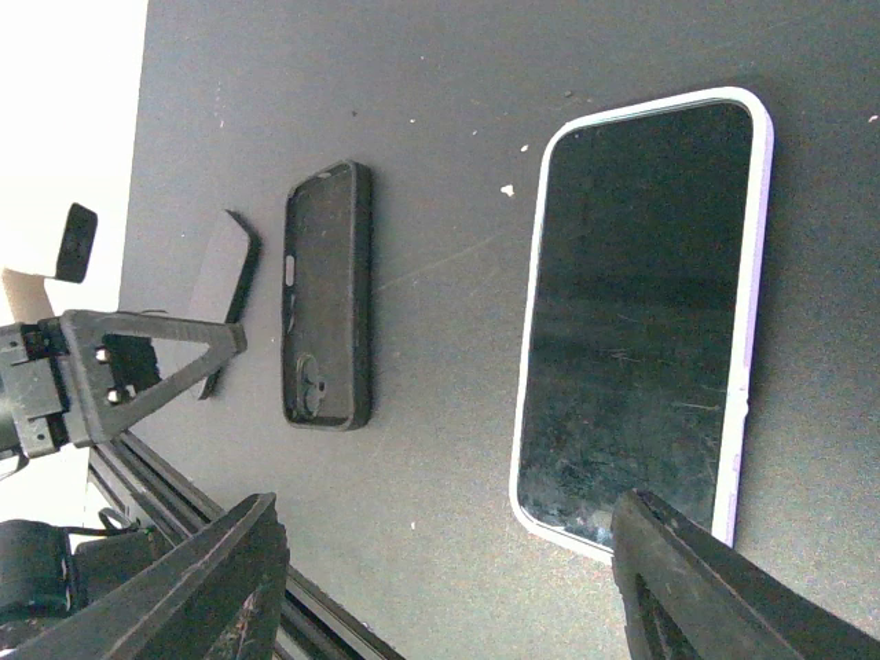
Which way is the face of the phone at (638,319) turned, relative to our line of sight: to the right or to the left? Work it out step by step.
Normal (right, down, forward): [-0.70, -0.06, -0.71]
Result: left

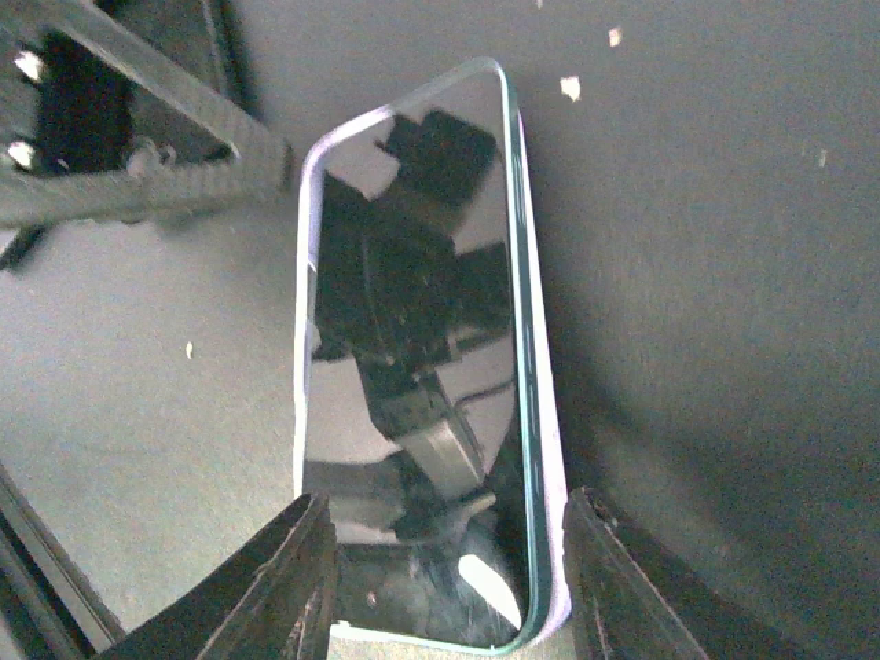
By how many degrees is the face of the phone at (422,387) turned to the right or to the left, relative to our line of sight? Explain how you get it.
Normal (right, down, forward): [-0.54, -0.25, -0.80]
Result: left by 35 deg

